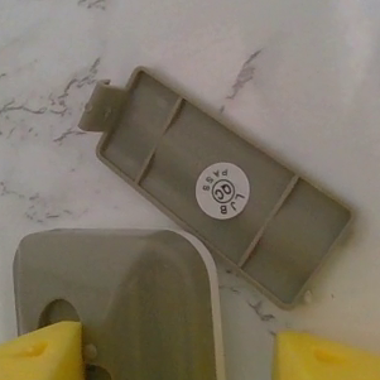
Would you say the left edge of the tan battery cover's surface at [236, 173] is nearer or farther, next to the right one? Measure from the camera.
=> Farther.
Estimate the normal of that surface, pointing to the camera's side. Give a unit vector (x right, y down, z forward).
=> [-0.48, 0.09, -0.87]
